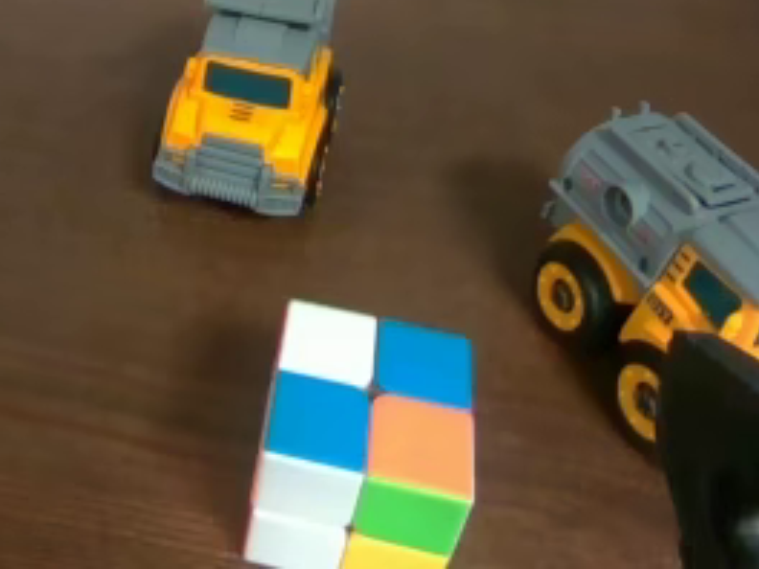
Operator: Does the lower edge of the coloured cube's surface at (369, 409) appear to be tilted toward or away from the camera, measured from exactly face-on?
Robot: Toward the camera
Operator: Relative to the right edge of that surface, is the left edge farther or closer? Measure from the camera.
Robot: Closer
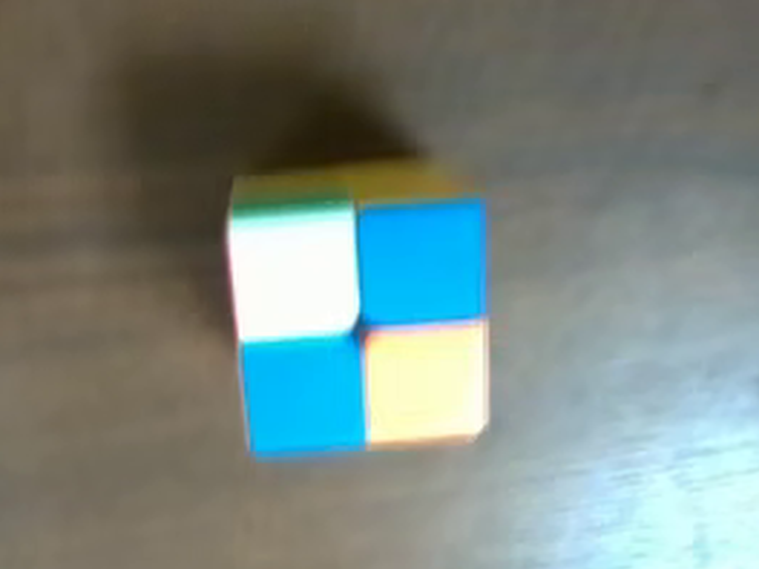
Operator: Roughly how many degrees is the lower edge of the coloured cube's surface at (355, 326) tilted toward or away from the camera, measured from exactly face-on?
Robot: Away from the camera by 17°
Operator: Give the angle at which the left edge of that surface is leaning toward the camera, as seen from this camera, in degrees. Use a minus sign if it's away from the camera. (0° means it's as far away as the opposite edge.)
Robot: 4
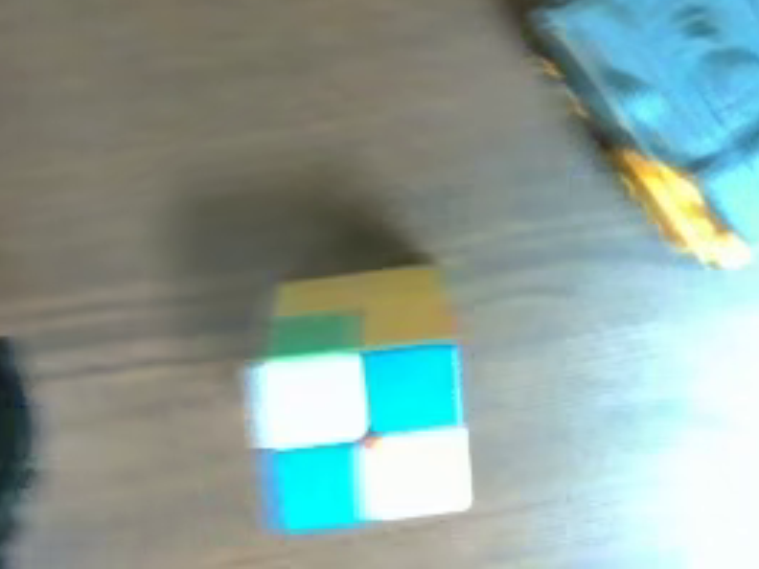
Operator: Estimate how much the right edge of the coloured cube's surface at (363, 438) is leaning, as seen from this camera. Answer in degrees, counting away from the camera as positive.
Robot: 0
